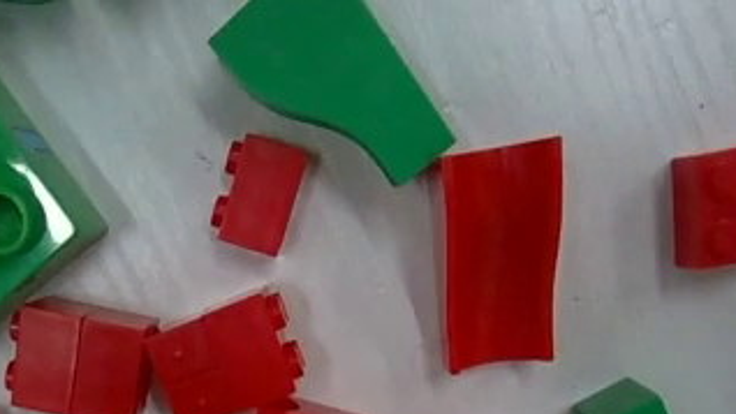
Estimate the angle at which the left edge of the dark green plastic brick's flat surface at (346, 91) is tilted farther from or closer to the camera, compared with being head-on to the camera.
0 degrees

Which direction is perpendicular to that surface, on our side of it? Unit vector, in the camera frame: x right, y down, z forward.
x=0.02, y=0.06, z=-1.00

